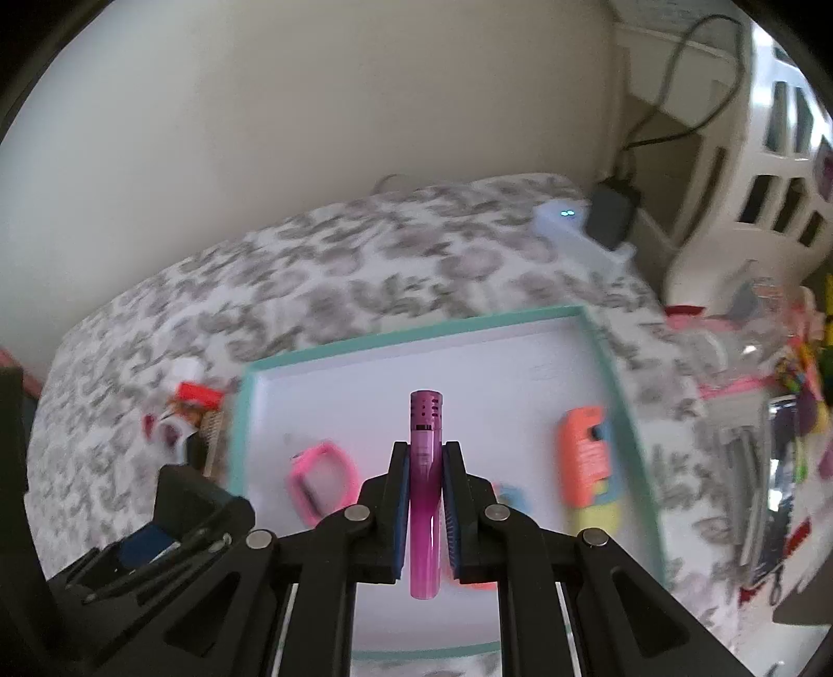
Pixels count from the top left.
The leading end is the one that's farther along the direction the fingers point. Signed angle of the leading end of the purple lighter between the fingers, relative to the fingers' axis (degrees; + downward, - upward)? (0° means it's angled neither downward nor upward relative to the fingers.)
-66
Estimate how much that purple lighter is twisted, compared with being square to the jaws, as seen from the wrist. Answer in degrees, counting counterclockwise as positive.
-1
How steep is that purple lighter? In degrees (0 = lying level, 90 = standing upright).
20 degrees
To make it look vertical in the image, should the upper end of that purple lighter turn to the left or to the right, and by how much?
turn it to the left by 1 degree
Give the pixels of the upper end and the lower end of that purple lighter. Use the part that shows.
[427, 390] and [423, 599]
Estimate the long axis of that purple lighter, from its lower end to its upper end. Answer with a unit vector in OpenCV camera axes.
[0.02, -0.97, 0.25]
